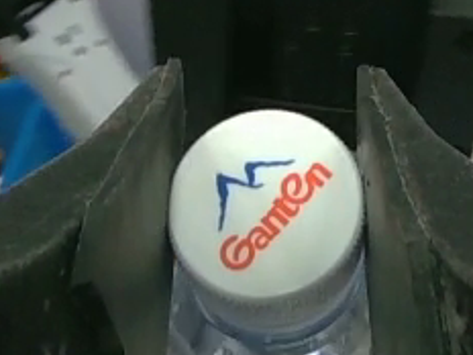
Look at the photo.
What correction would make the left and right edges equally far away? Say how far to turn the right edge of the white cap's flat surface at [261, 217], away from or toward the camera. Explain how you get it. Normal (right, down, forward): [-0.08, -0.35, -0.94]
Result: Turn it away from the camera by 3°
